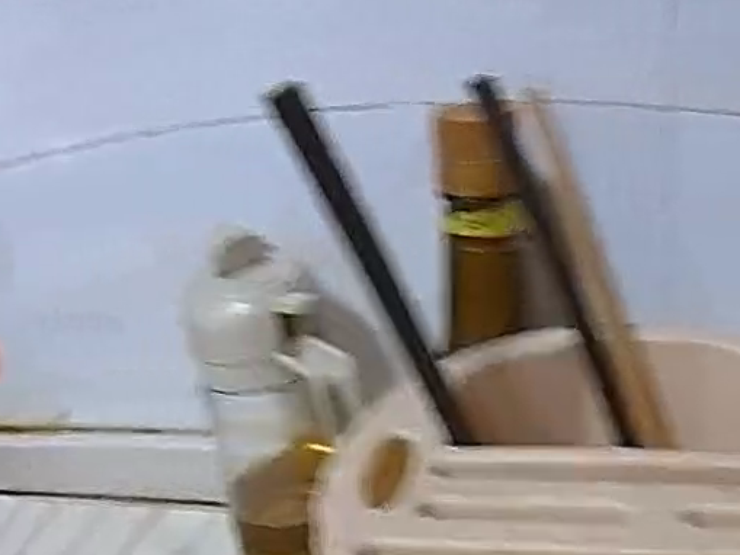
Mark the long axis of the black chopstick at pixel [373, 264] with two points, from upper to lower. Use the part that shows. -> [279, 85] and [465, 447]
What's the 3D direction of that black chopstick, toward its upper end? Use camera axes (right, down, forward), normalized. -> [-0.42, -0.83, -0.36]
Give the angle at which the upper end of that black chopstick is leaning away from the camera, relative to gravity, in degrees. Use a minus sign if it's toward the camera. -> 1
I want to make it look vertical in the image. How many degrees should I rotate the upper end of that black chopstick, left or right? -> Turn it 27° right
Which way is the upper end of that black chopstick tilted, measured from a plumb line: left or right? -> Left
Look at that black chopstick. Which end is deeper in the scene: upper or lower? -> Lower
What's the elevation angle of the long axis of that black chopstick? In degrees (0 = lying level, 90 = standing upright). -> 73°
